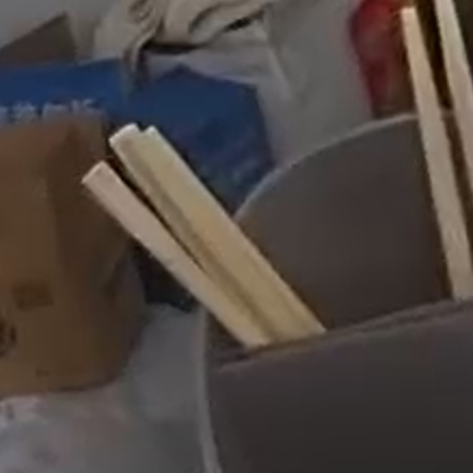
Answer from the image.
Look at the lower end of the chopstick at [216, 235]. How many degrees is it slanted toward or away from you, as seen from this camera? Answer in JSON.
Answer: {"direction": "away", "degrees": 14}
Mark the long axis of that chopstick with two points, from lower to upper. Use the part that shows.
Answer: [310, 342] and [123, 128]
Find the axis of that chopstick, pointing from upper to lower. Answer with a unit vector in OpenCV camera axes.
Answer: [0.64, 0.73, 0.25]
